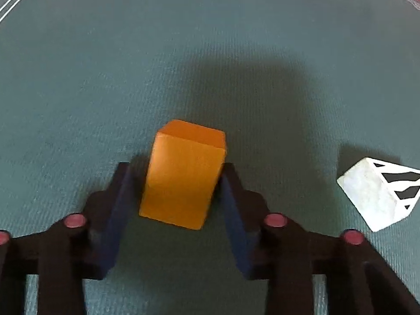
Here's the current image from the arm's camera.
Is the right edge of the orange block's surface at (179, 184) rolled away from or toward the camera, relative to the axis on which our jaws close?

Toward.

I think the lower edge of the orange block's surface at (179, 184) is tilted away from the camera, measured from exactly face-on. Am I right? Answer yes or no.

Yes.

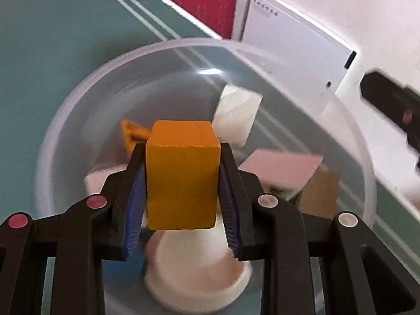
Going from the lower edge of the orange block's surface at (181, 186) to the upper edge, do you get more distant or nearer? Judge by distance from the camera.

Nearer.

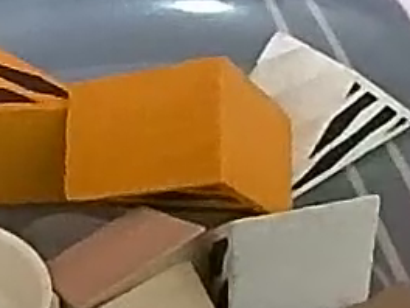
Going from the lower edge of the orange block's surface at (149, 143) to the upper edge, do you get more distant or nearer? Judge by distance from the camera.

More distant.

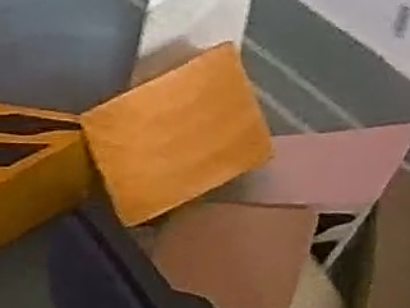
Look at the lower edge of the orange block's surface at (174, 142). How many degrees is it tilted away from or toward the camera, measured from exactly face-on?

Away by 5°.

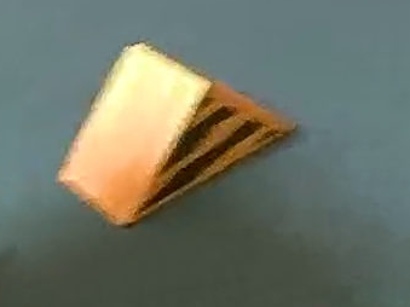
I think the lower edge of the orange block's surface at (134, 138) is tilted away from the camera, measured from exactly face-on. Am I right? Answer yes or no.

No.

